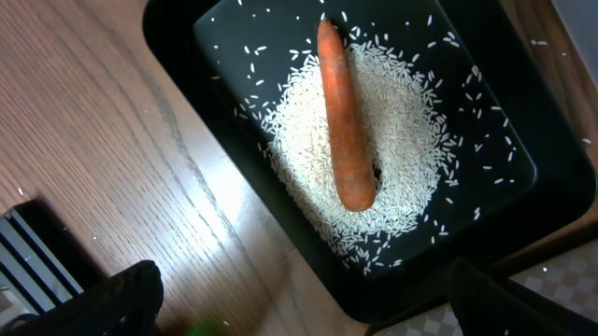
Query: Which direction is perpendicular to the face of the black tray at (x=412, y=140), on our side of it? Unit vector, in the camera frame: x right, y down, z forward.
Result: [-0.09, 0.20, -0.98]
